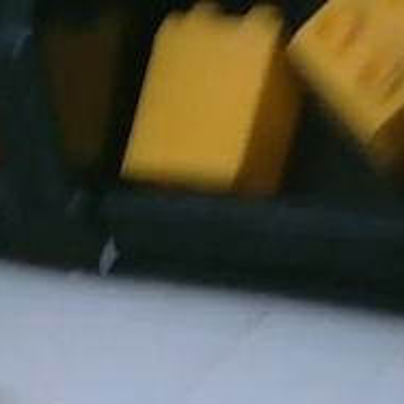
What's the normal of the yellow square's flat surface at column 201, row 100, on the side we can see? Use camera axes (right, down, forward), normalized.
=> [-0.32, -0.35, -0.88]
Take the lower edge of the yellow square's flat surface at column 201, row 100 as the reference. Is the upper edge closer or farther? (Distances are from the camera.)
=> farther
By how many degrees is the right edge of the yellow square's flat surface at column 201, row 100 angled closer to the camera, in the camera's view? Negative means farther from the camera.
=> 21
